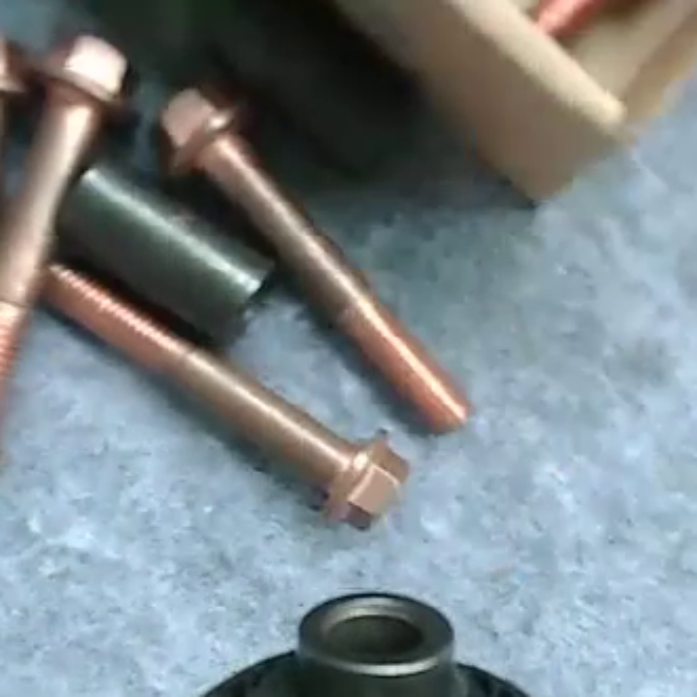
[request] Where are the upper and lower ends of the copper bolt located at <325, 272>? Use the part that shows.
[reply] <173, 99> and <460, 425>
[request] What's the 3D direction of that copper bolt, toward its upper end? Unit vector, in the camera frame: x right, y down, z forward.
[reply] (-0.67, -0.74, -0.06)
